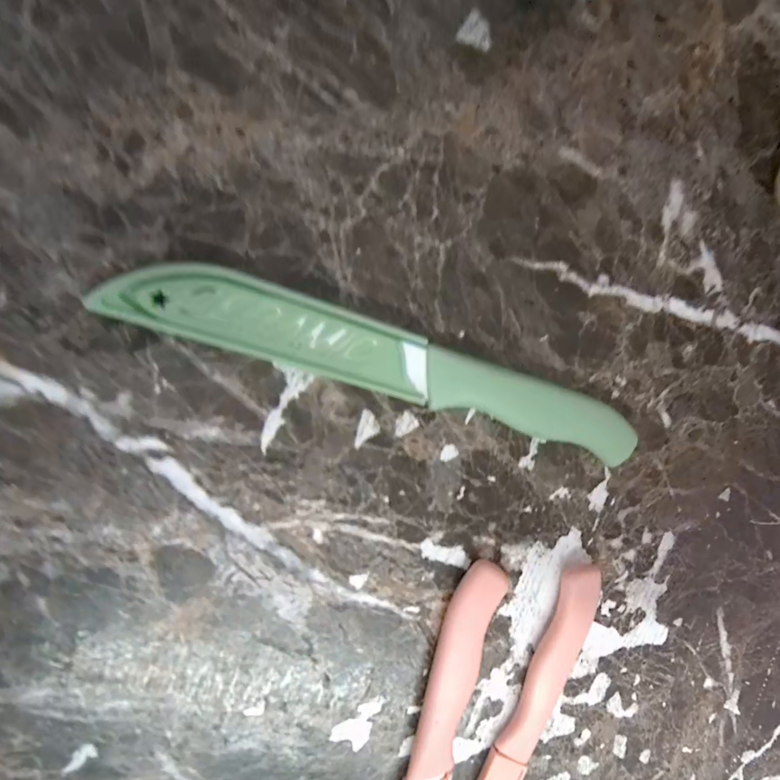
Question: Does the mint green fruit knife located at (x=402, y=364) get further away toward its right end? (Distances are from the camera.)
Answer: Yes

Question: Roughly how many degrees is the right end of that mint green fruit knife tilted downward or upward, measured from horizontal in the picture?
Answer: 17 degrees downward

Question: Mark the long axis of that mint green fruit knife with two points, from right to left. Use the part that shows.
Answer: (x=637, y=439) and (x=88, y=266)

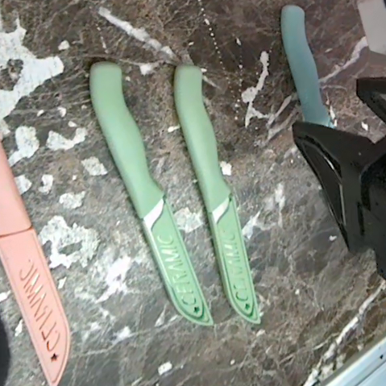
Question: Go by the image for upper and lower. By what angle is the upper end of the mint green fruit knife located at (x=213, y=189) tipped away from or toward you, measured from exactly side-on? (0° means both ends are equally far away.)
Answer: 29 degrees toward me

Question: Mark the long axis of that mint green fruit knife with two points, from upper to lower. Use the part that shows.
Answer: (x=179, y=66) and (x=250, y=325)

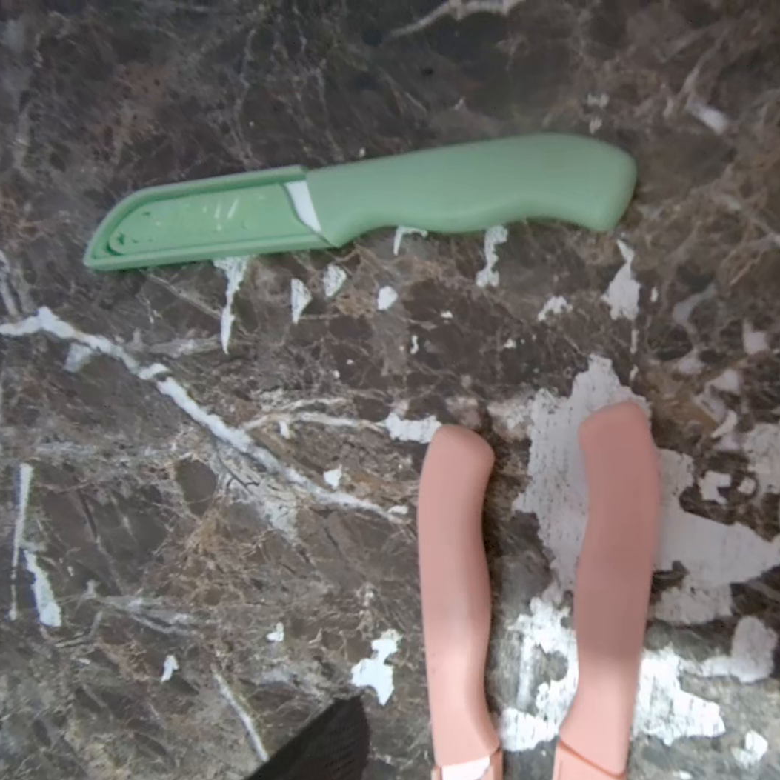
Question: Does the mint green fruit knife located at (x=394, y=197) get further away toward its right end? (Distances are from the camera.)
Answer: No

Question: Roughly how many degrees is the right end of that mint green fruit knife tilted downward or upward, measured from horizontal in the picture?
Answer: 7 degrees upward

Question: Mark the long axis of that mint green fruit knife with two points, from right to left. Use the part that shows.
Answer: (x=635, y=167) and (x=71, y=237)

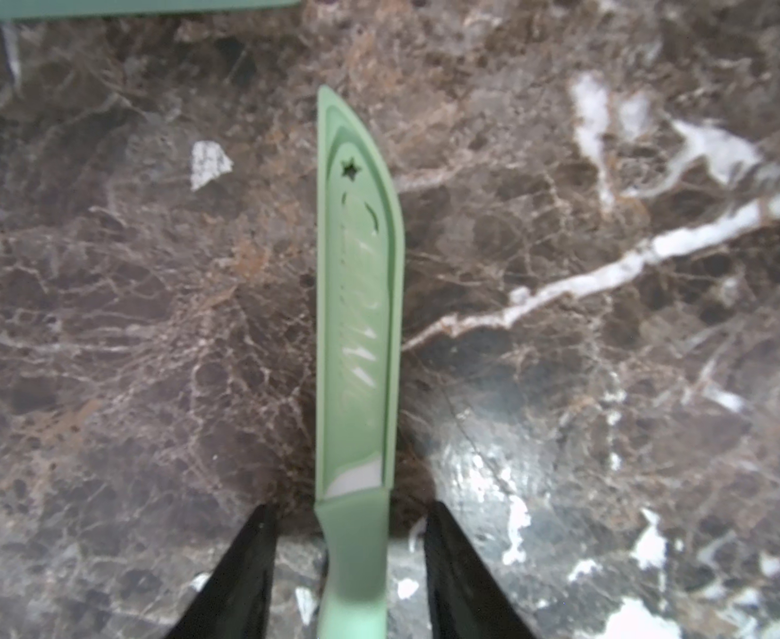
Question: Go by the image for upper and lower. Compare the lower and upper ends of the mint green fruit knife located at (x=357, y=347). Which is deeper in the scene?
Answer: The lower end

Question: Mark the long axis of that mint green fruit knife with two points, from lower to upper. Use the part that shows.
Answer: (x=358, y=638) and (x=355, y=86)

